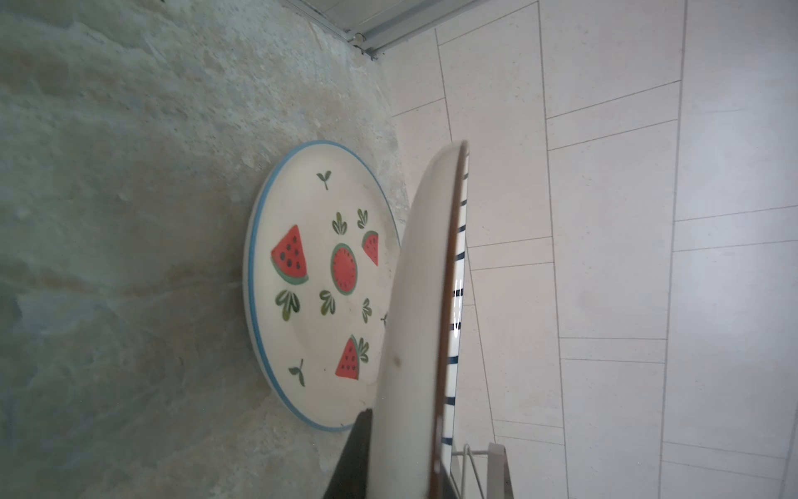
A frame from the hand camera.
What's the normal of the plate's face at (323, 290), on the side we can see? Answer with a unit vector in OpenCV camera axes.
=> [0.92, -0.09, -0.39]
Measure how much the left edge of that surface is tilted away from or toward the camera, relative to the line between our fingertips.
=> 63 degrees toward the camera
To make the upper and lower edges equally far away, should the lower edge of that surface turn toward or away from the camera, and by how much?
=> turn it 2 degrees away from the camera
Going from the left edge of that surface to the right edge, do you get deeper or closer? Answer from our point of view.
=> deeper
